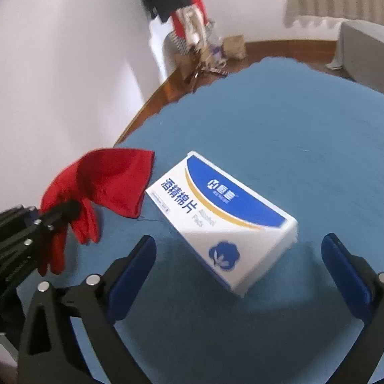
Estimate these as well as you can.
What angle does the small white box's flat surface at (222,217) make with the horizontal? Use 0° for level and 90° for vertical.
2°.
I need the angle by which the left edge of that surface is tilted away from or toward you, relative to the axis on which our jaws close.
11° away.
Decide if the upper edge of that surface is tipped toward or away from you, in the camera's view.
Away.
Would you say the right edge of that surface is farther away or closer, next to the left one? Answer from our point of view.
Closer.
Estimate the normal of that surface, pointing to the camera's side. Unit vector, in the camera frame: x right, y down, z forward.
[-0.36, -0.57, -0.74]
